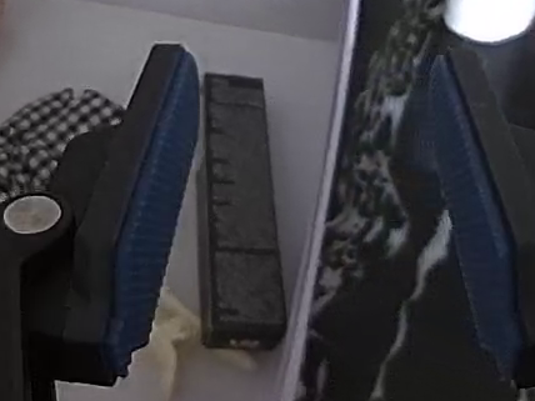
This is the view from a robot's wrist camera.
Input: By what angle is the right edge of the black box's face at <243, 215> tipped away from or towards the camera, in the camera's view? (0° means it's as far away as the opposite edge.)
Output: away from the camera by 7 degrees
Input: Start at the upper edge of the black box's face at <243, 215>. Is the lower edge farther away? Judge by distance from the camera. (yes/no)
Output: no
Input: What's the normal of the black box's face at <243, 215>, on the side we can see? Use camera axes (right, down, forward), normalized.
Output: (0.13, -0.55, -0.82)
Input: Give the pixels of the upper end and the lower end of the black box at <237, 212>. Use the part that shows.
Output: <227, 73> and <250, 350>
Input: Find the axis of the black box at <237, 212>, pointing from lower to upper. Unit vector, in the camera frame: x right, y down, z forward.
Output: (-0.09, -0.83, 0.55)
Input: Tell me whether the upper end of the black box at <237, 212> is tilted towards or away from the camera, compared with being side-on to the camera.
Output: away from the camera
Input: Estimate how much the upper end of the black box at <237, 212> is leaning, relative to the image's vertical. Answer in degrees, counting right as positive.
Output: -5
